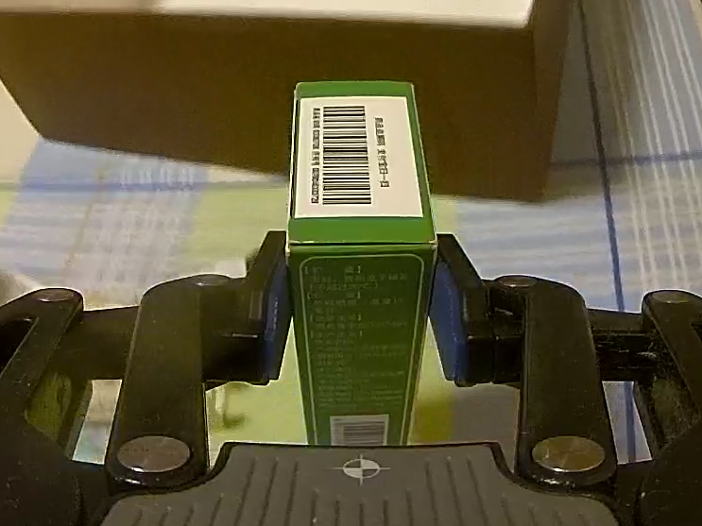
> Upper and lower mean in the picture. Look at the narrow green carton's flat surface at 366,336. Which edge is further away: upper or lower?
lower
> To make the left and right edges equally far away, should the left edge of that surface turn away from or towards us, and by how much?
0°
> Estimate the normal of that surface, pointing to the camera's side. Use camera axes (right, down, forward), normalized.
(-0.01, 0.75, -0.66)
